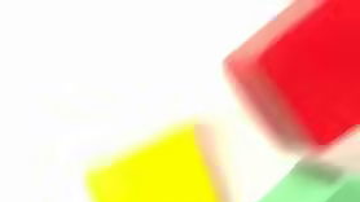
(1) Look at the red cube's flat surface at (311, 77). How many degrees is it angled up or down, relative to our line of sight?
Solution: 2 degrees down.
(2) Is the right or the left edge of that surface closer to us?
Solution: The left edge.
